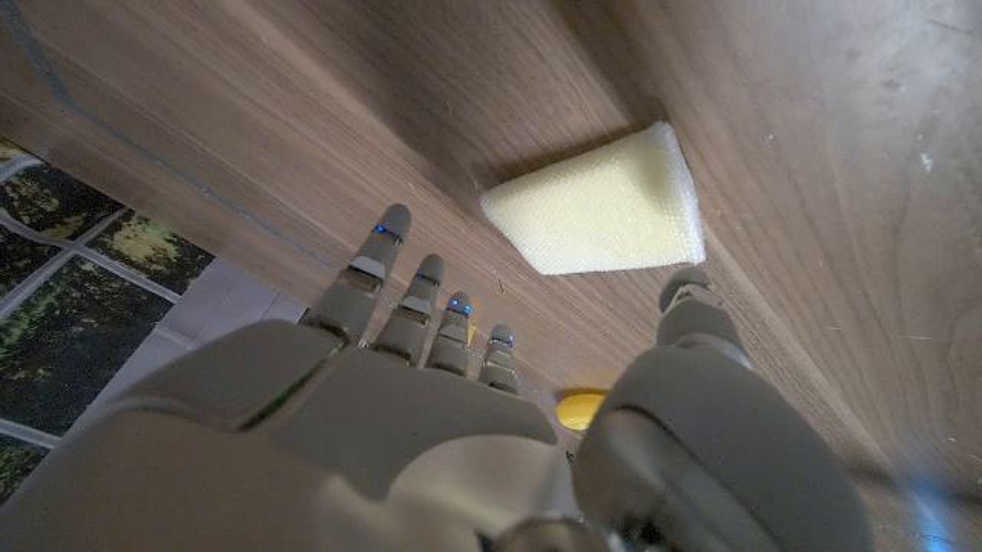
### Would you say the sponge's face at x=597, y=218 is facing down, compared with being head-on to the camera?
Yes.

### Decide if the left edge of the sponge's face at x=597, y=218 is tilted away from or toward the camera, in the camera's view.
Away.

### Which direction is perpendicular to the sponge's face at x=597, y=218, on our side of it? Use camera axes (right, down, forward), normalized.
(-0.35, 0.80, -0.49)

